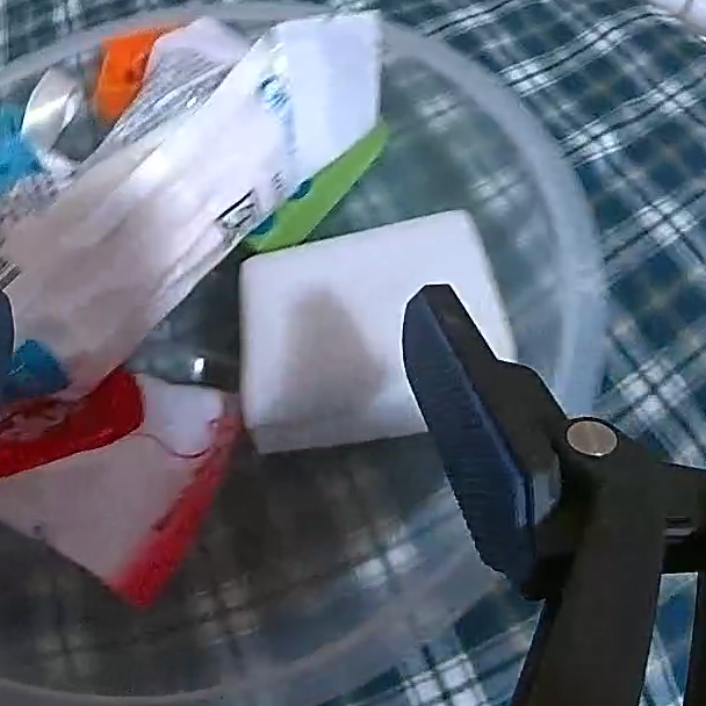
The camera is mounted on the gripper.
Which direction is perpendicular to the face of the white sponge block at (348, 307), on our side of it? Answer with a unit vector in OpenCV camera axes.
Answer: [-0.12, -0.43, -0.89]
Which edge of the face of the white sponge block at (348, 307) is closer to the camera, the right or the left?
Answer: right
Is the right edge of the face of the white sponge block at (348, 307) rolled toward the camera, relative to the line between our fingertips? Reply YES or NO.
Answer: YES
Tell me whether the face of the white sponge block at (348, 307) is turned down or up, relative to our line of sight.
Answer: up
